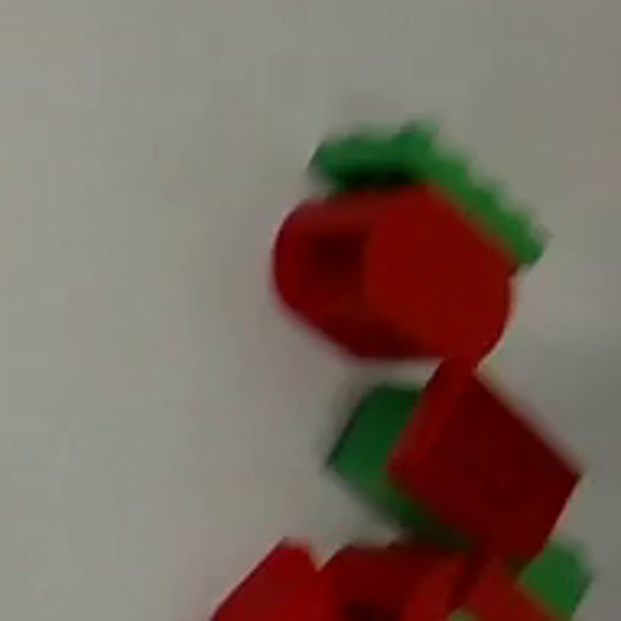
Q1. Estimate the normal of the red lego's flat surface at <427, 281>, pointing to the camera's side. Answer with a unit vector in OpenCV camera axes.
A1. x=0.75, y=0.02, z=-0.66

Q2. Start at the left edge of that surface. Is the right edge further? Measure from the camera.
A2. yep

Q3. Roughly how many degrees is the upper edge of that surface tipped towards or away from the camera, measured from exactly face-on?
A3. towards the camera by 1 deg

